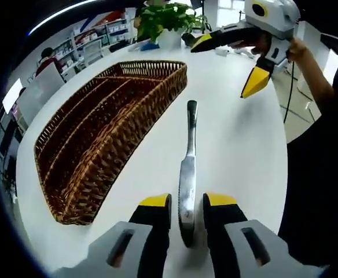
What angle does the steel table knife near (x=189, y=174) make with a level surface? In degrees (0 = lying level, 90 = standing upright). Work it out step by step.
Ends: lower (x=183, y=246); upper (x=193, y=100)
Axis, upper to lower (right, down, forward): x=-0.15, y=0.81, z=-0.57
Up: x=-0.11, y=-0.59, z=-0.80
Result: 0°.
